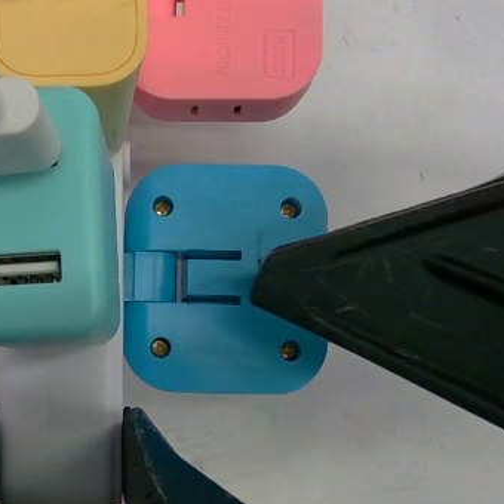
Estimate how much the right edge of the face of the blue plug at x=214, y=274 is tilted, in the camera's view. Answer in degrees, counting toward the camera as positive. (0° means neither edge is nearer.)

-11

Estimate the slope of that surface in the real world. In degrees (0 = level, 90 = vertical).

22 degrees.

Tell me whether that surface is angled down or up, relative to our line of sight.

Up.

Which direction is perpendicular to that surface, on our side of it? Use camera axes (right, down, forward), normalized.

[0.24, -0.18, -0.95]

